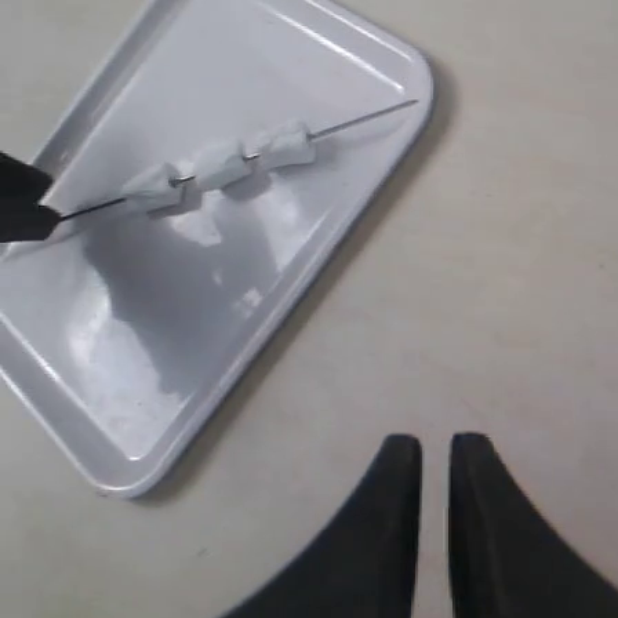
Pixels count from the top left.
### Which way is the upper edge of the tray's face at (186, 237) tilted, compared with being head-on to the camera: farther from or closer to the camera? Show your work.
Normal (right, down, forward): (-0.49, -0.24, -0.84)
Result: Farther from the camera.

